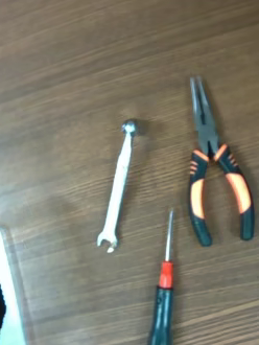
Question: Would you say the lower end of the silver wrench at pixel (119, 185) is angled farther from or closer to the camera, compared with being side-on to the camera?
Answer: farther from the camera

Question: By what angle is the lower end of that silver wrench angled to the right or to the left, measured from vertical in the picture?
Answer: to the left by 12°

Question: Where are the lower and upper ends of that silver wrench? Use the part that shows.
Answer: (105, 251) and (132, 120)

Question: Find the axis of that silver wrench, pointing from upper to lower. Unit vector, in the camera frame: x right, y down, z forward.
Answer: (-0.21, 0.97, 0.12)

